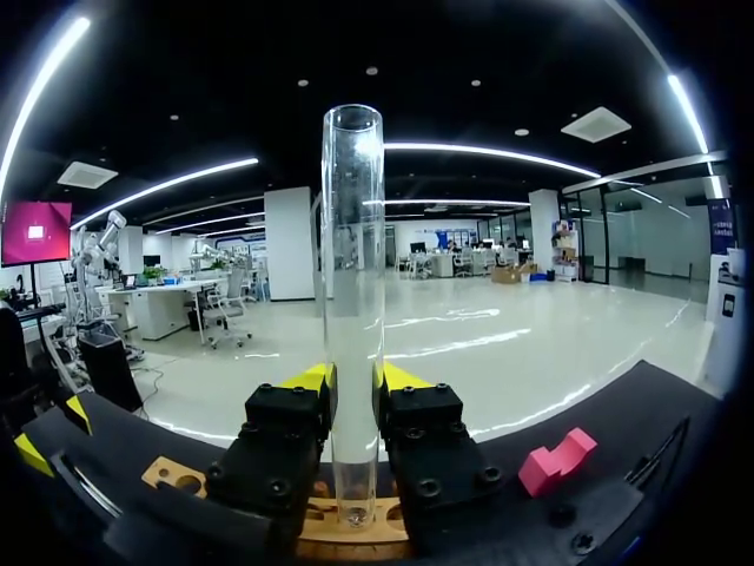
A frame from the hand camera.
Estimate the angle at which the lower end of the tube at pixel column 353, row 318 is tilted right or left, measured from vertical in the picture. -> 0°
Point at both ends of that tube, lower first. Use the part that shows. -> column 356, row 527 and column 355, row 105
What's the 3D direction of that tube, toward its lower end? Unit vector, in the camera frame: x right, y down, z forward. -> (-0.01, 1.00, 0.07)
